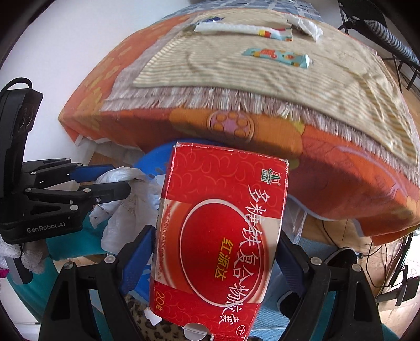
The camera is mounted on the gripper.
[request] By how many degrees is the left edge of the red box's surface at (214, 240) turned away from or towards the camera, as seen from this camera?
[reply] away from the camera by 6 degrees
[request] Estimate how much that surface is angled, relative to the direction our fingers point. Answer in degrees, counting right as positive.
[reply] -7
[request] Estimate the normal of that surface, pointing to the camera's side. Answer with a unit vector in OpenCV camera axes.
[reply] (-0.12, -0.26, -0.96)
